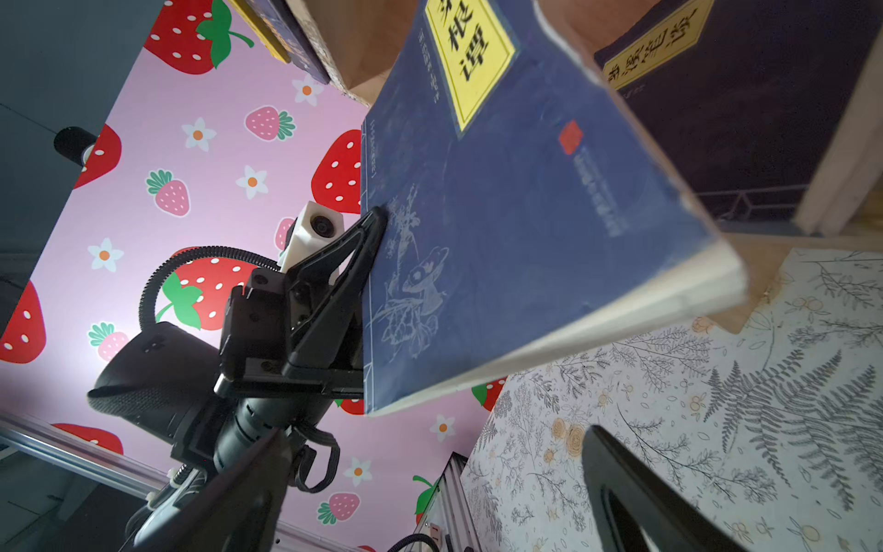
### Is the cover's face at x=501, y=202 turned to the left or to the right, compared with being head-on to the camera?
To the left.

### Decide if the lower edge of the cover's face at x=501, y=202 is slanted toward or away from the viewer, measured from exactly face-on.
Toward the viewer.

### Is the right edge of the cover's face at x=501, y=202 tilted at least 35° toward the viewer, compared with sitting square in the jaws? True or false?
True.

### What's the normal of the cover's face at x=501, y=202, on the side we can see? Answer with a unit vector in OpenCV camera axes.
(-0.80, -0.19, -0.56)

